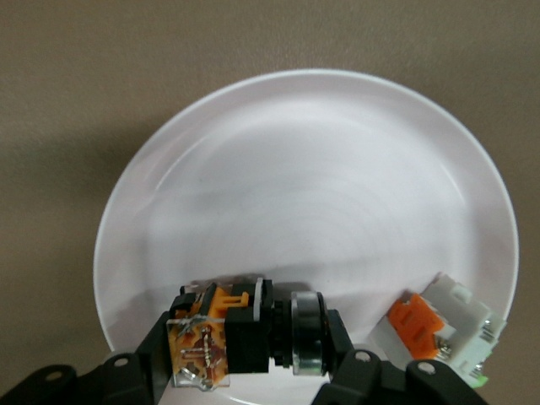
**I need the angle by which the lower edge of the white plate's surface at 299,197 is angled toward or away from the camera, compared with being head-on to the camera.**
away from the camera by 15 deg

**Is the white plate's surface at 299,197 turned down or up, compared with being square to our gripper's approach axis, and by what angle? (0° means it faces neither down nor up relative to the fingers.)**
down by 10 deg

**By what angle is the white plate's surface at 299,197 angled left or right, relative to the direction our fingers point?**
right by 2 deg

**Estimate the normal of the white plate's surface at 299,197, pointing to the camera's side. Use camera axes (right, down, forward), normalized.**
(0.03, 0.28, -0.96)

